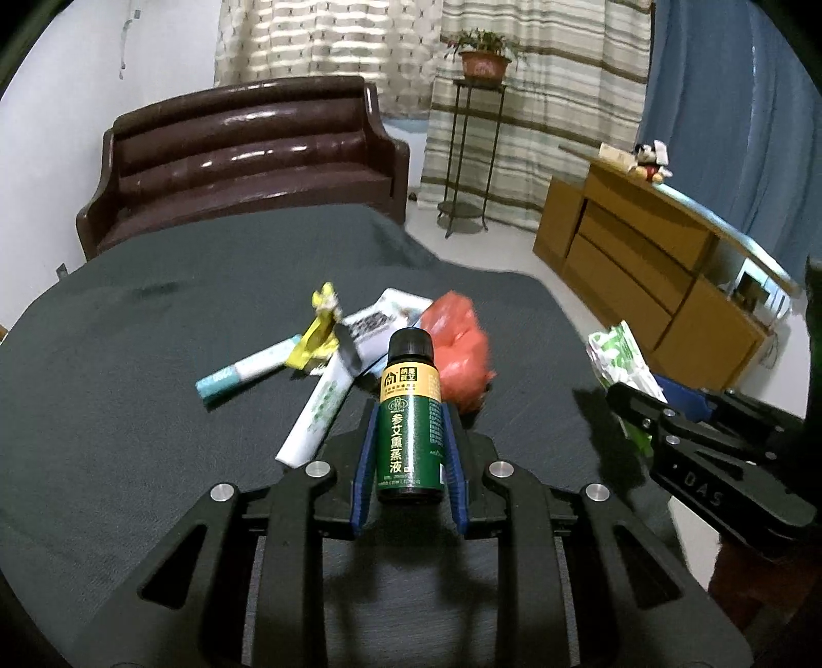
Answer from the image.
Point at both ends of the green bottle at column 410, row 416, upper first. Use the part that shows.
column 415, row 328 and column 404, row 503
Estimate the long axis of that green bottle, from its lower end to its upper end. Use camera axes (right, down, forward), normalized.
(0.06, -0.76, 0.65)
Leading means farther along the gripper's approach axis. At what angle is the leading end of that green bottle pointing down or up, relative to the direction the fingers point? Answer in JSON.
{"direction": "up", "degrees": 34}
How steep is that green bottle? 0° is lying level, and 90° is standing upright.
8 deg.
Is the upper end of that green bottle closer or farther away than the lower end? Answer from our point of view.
Farther away.
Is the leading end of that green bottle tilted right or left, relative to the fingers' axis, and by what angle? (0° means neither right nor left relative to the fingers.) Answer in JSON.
{"direction": "right", "degrees": 4}
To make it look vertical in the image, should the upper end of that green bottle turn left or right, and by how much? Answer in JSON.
{"turn": "left", "degrees": 4}
